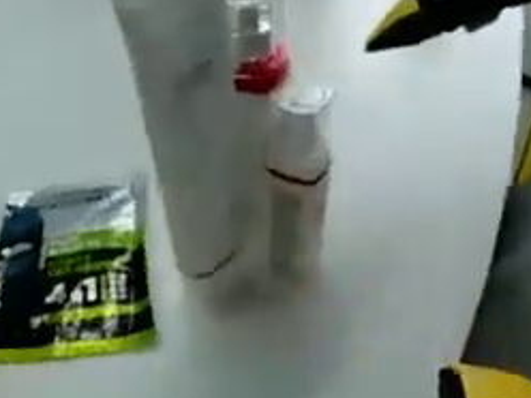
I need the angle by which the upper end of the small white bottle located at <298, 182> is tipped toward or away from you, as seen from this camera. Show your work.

Ends: upper <299, 87>; lower <294, 278>
Axis, lower to upper (right, down, forward): (-0.02, -0.77, -0.63)
Result: 39° toward

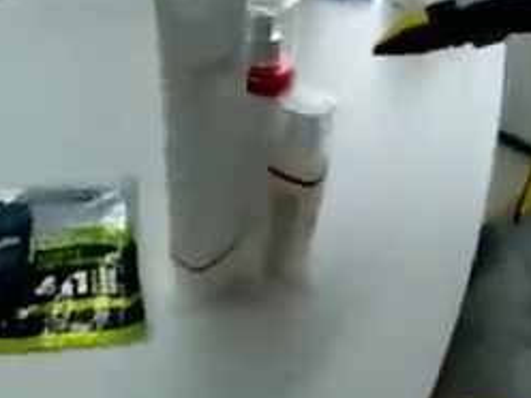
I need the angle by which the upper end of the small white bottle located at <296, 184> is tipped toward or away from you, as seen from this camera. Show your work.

Ends: upper <311, 89>; lower <278, 278>
Axis, lower to upper (right, down, forward): (0.12, -0.82, -0.57)
Result: 34° toward

